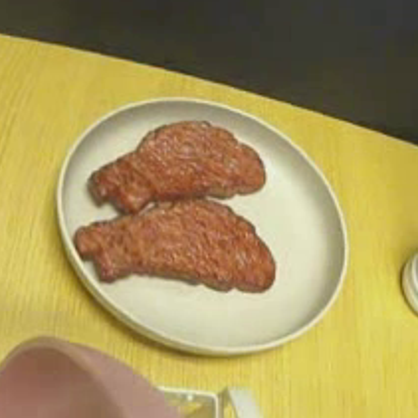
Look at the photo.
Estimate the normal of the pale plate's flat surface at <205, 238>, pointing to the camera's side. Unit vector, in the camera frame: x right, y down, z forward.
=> [0.36, -0.51, -0.78]
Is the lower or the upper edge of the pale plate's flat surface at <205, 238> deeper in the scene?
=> Upper.
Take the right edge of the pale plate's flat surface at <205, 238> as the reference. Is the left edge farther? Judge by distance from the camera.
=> No.
